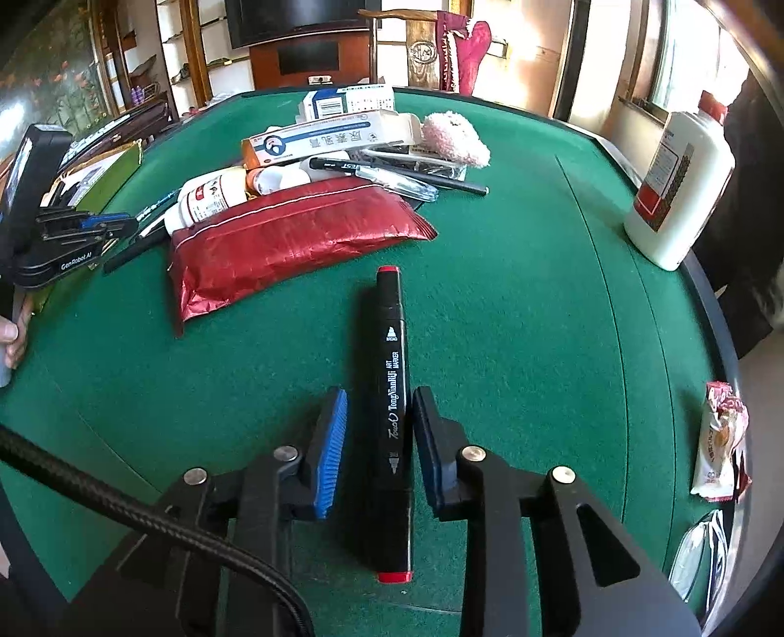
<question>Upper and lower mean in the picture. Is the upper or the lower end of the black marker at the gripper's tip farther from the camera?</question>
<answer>upper</answer>
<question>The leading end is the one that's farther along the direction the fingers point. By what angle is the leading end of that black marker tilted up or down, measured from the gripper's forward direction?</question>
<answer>up by 45°</answer>
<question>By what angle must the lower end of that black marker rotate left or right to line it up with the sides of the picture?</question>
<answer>0°</answer>
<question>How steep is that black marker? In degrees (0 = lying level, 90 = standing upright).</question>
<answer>5°</answer>
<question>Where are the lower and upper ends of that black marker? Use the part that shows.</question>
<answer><392, 583> and <390, 265></answer>
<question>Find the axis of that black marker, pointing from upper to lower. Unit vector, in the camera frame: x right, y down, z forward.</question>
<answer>x=0.02, y=0.86, z=-0.51</answer>
